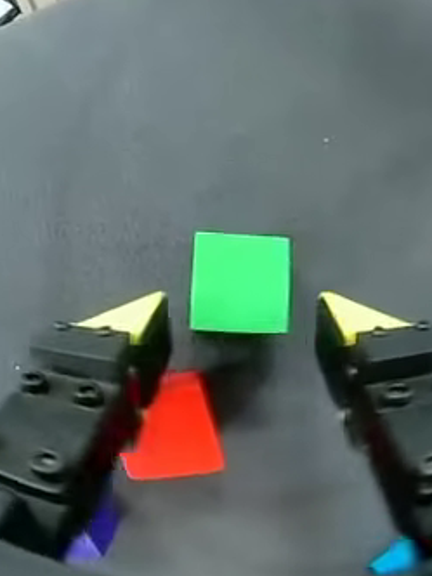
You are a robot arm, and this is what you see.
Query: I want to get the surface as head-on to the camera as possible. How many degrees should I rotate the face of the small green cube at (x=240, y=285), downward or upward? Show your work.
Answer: Normal (right, down, forward): [0.03, -0.07, -1.00]
Result: Turn it down by 5 degrees
